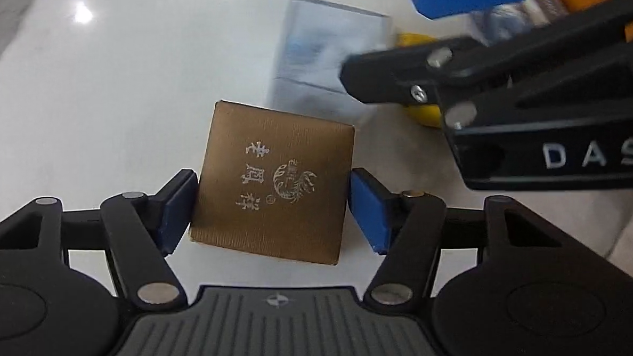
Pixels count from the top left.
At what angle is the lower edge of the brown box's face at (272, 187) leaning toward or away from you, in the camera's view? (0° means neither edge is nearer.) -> 2 deg toward
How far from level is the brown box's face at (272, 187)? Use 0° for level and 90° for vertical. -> 10 deg
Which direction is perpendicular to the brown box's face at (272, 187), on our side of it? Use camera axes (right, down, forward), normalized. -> (0.10, -0.05, -0.99)
